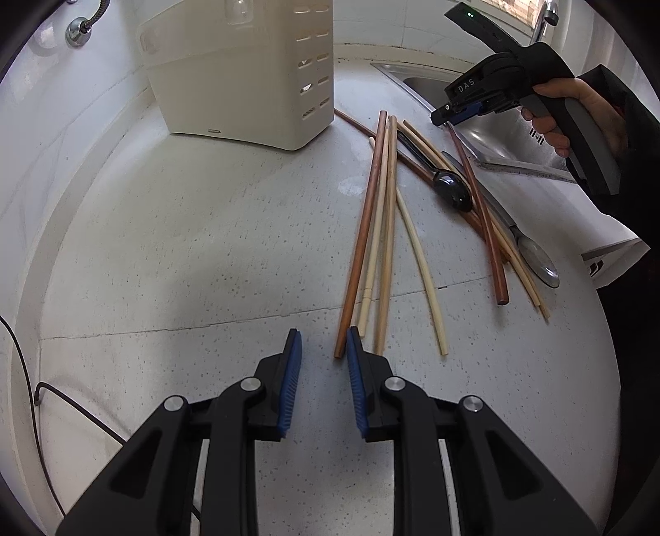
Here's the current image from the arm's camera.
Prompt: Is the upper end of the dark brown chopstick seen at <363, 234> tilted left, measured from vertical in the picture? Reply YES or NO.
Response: NO

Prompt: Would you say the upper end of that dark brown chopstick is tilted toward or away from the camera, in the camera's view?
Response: Away

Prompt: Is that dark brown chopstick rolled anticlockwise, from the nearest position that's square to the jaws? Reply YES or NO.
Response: NO

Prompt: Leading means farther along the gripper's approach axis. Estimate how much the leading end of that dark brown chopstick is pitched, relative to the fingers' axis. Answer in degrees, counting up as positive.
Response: 50

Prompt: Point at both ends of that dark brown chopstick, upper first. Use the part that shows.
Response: <384, 110> and <336, 358>

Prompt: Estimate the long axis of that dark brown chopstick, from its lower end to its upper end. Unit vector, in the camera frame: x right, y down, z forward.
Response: [0.22, -0.87, 0.44]

